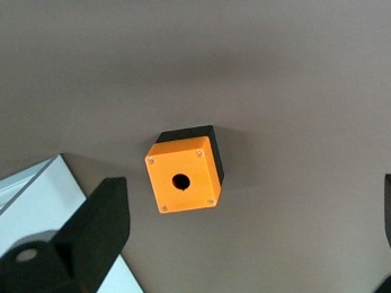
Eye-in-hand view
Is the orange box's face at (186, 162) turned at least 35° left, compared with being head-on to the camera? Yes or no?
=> no
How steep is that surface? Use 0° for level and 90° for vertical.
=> 1°
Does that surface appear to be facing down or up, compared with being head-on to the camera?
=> down
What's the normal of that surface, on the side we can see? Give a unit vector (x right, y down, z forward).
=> (-0.20, 0.47, -0.86)
